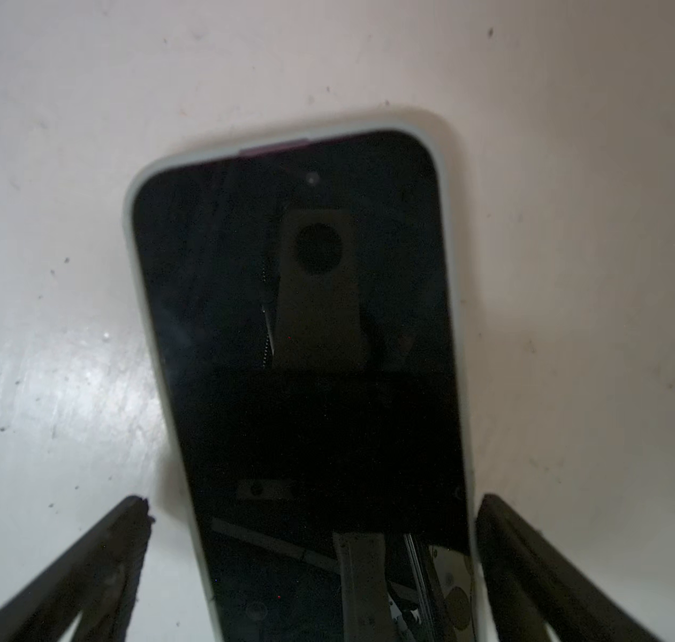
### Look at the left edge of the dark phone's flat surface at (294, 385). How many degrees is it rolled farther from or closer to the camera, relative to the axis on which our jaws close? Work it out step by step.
Normal (right, down, forward): (0.07, 0.18, -0.98)
Line between the fingertips: (1.00, 0.00, 0.08)
Result: 1 degree farther

